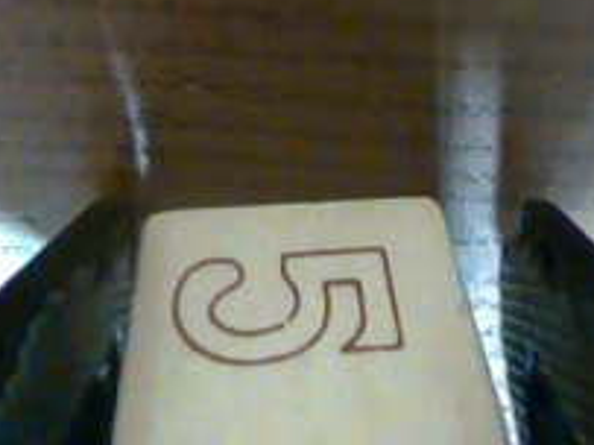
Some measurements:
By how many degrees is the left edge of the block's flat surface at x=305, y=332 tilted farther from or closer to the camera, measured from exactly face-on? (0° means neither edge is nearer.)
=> 0°.
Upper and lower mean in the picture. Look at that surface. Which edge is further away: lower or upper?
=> Upper.
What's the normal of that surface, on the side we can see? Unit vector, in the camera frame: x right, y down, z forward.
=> x=0.00, y=-0.70, z=-0.71
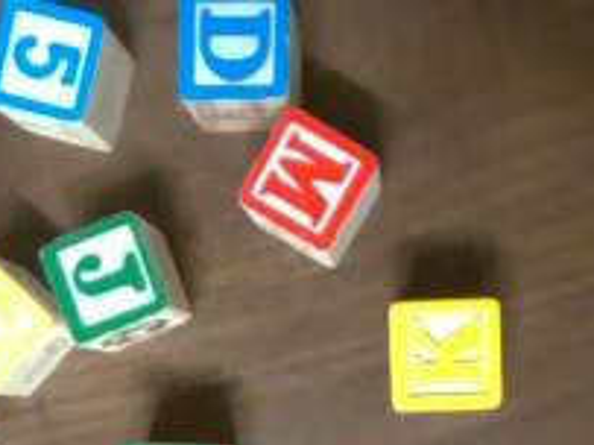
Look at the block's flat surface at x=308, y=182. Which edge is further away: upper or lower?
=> Upper.
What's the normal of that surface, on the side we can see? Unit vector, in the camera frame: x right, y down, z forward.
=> x=-0.12, y=-0.19, z=-0.97
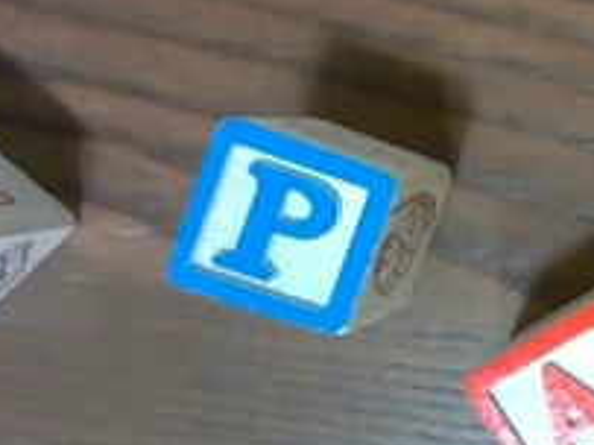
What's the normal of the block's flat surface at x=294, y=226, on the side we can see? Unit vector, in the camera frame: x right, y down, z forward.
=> x=-0.41, y=0.09, z=-0.91
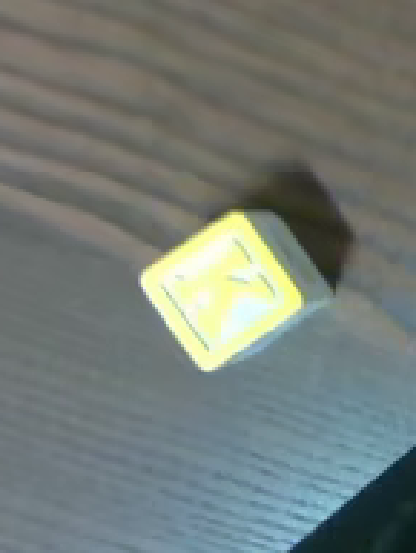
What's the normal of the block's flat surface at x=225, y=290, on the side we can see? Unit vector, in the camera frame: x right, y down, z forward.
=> x=-0.34, y=0.01, z=-0.94
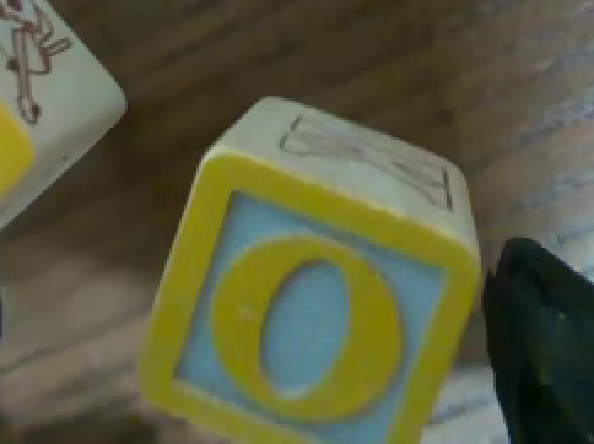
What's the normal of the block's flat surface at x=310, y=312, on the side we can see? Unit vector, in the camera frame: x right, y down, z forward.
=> x=-0.13, y=0.27, z=-0.95
